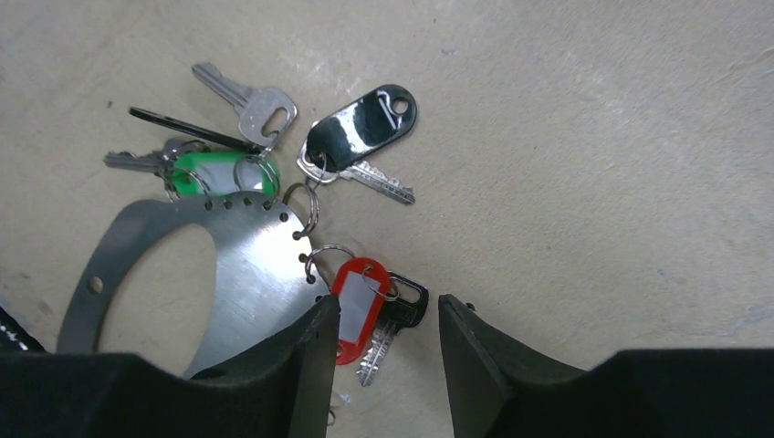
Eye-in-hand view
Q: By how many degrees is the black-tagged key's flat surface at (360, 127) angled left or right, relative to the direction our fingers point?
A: 12° left
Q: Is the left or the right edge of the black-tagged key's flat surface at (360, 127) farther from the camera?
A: left
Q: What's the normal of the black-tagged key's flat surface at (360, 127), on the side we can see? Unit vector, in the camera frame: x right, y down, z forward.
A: x=-0.17, y=0.05, z=-0.98
